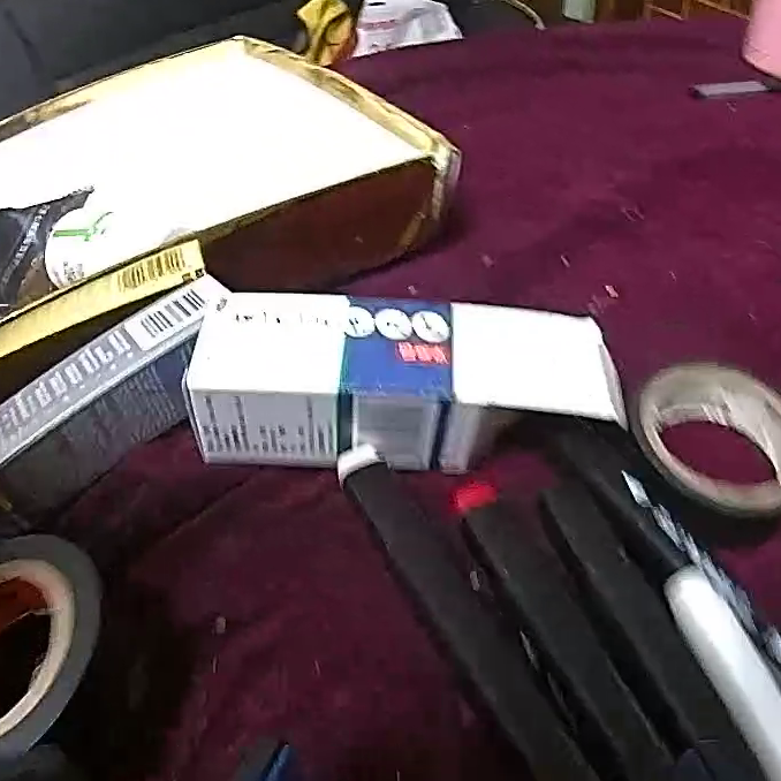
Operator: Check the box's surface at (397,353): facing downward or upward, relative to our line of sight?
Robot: upward
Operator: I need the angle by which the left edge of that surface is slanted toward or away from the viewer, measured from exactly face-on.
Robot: toward the viewer by 6°
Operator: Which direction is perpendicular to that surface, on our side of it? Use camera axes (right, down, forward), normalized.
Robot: (0.06, -0.63, -0.77)
